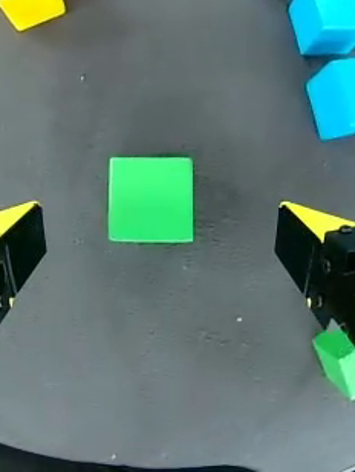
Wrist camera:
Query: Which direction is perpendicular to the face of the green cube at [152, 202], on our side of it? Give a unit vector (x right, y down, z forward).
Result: x=0.02, y=0.08, z=-1.00
